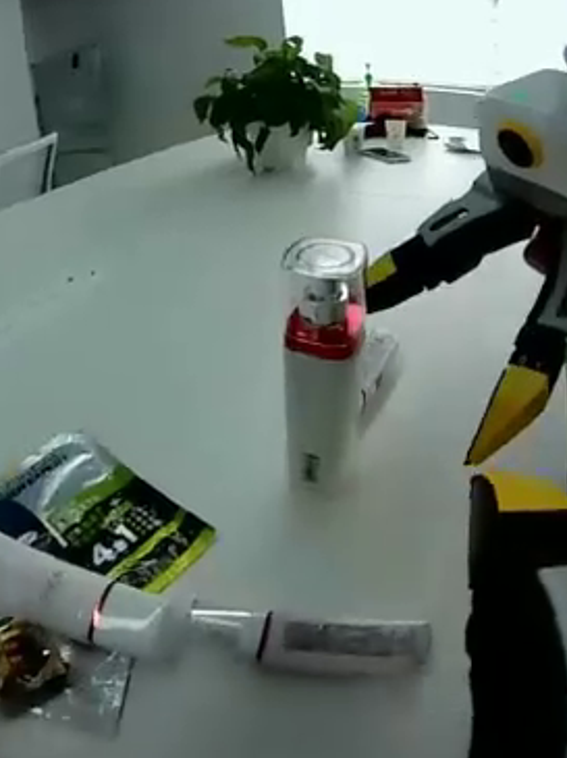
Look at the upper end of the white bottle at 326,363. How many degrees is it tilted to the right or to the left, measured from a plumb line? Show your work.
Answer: Ends: upper 329,239; lower 317,487
Axis, lower to upper (right, down, forward): x=-0.01, y=-0.81, z=-0.59
Up: x=-0.03, y=-0.76, z=-0.65
Result: 1° to the right
